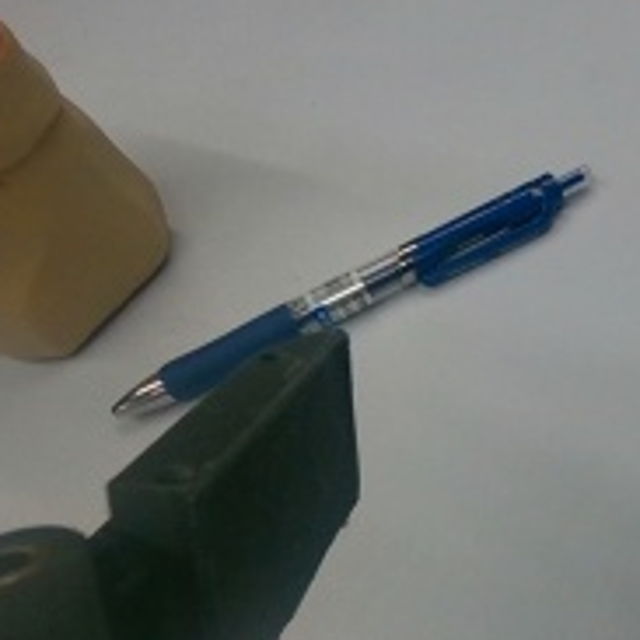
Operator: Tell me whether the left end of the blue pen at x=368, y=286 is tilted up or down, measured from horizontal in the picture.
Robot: Down.
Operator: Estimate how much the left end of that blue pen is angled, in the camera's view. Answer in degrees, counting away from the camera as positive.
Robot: 3
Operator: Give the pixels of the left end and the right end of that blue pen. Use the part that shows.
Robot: x=111, y=406 and x=593, y=181
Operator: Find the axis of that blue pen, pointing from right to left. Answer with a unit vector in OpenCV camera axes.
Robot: (-0.89, 0.44, 0.11)
